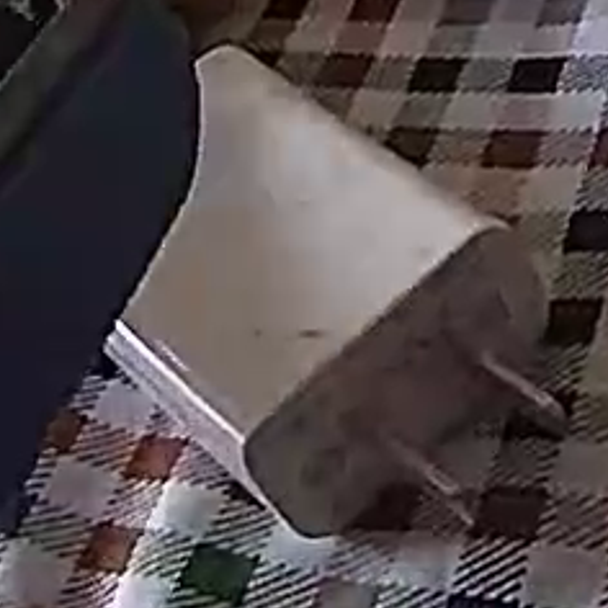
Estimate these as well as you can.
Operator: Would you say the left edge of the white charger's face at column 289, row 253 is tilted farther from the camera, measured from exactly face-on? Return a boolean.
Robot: true
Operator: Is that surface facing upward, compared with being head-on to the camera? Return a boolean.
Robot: true
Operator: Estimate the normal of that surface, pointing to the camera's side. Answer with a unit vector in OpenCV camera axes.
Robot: (-0.32, -0.60, -0.73)
